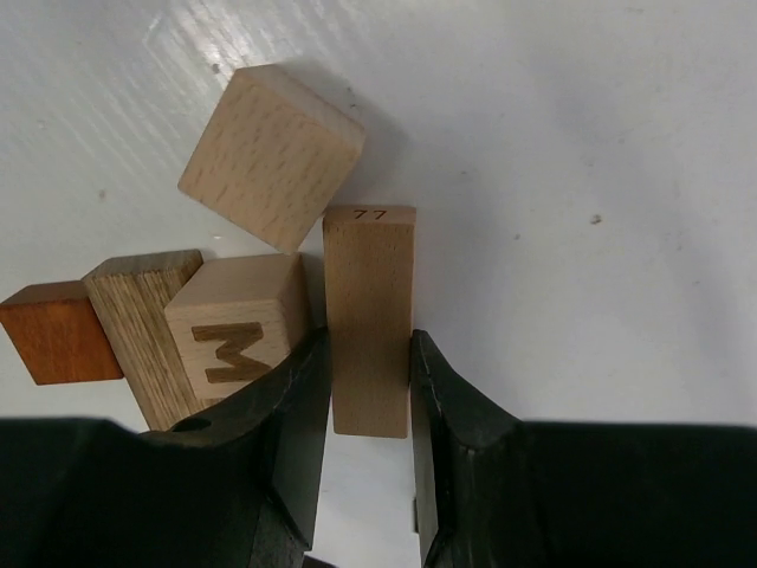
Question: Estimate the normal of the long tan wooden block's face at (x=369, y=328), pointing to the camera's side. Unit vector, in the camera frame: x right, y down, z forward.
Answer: (-0.05, 0.45, -0.89)

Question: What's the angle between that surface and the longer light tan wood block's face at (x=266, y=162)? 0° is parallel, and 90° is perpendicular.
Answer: 4°

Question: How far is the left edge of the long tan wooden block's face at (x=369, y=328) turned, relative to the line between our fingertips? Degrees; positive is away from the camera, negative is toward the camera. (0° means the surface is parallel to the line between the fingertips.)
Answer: 1

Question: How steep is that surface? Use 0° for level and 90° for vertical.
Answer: 0°

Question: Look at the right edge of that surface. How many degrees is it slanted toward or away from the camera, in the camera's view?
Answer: 5° toward

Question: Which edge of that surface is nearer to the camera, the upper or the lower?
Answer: upper

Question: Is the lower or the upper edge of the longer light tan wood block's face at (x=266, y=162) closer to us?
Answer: upper

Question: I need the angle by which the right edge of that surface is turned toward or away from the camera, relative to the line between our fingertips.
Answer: 2° away

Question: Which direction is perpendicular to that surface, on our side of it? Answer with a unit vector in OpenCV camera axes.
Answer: (0.01, 0.42, -0.91)

